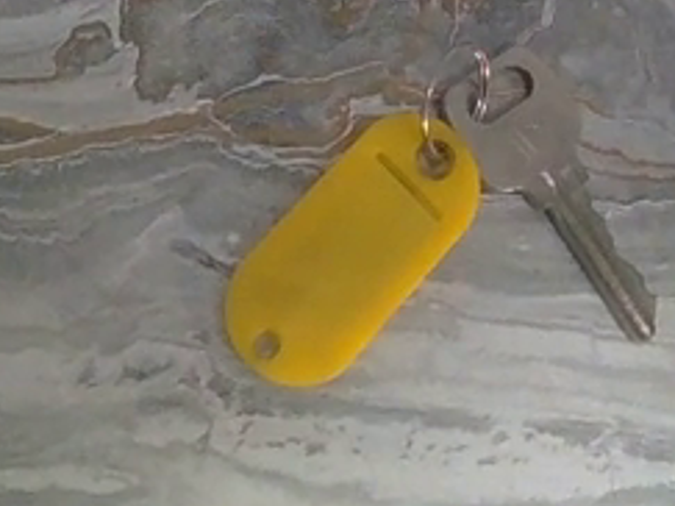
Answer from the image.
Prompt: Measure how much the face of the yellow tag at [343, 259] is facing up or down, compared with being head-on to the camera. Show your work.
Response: Normal (right, down, forward): (0.35, -0.13, -0.93)
Result: up by 8 deg

